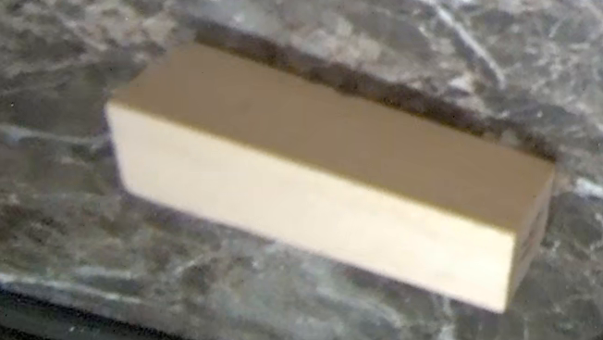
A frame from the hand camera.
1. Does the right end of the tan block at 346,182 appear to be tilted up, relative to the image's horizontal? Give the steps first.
Ends: right 537,247; left 108,102
Result: no
